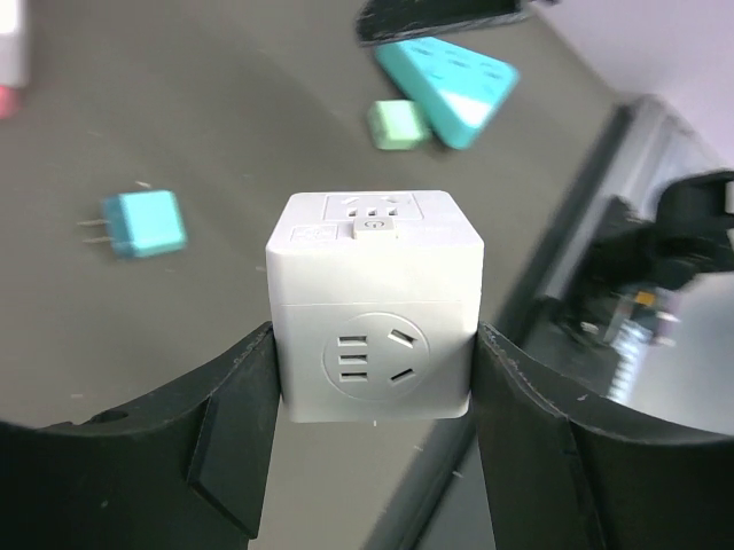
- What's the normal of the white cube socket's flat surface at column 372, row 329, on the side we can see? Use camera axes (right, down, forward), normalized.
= x=0.03, y=0.39, z=-0.92
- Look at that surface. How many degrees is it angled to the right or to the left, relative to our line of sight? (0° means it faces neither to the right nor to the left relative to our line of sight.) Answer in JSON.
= {"direction": "right", "degrees": 3}
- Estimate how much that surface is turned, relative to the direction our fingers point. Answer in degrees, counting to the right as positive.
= 4
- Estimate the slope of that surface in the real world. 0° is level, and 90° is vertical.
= 43 deg
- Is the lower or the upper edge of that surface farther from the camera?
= The lower edge
